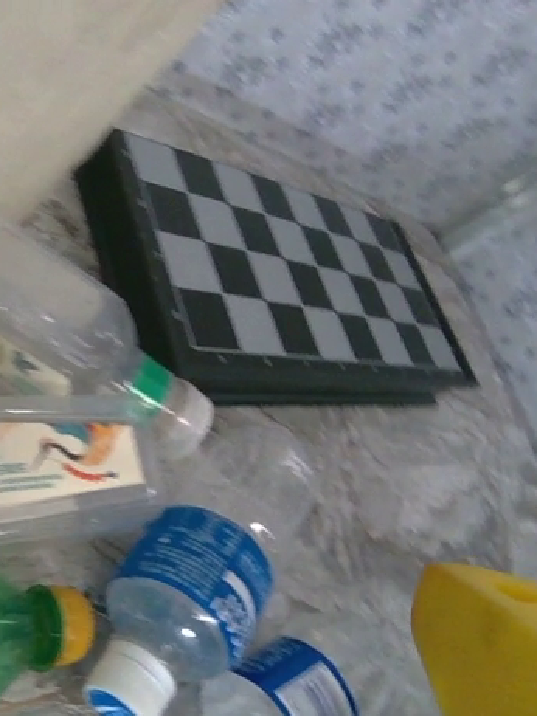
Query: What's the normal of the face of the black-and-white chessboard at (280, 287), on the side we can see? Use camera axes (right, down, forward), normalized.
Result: (0.71, -0.44, -0.55)
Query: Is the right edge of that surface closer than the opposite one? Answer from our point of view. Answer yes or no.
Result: No
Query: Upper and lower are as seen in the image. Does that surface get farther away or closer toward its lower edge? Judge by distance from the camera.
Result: Closer
